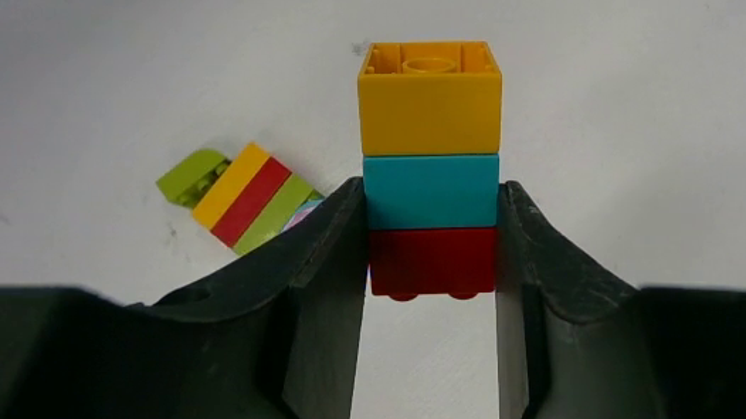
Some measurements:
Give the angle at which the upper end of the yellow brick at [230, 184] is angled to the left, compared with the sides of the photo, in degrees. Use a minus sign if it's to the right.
-39
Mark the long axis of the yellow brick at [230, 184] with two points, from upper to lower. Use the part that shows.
[260, 148] and [199, 222]
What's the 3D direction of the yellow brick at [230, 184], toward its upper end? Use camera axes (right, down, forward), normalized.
(0.60, -0.80, 0.03)
